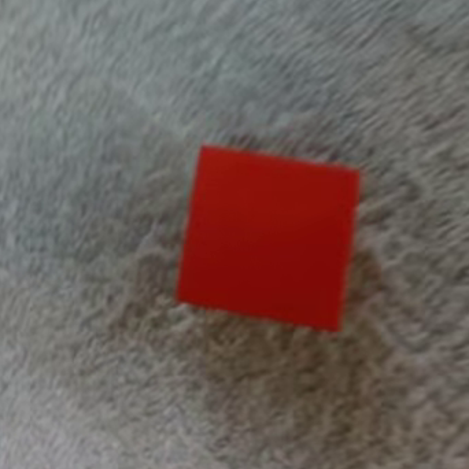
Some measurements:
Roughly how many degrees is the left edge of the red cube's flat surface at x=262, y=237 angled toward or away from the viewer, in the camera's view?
1° away from the viewer
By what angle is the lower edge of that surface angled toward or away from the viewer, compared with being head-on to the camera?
3° toward the viewer
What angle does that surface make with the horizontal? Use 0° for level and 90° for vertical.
1°
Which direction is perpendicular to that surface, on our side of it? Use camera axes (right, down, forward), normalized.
[-0.05, -0.06, -1.00]
